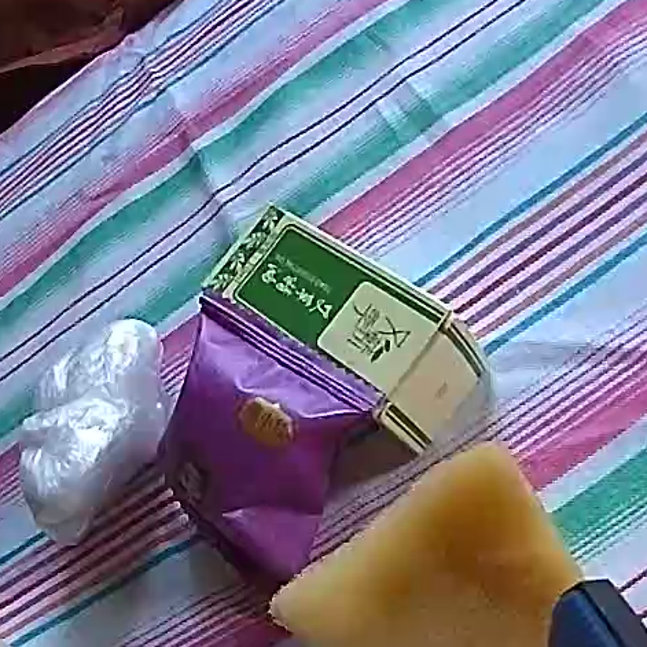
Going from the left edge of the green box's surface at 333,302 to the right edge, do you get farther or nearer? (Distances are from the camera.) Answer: Nearer.
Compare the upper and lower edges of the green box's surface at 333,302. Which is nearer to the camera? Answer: Lower.
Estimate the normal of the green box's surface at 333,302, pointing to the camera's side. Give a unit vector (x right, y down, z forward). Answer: [-0.42, -0.45, -0.79]
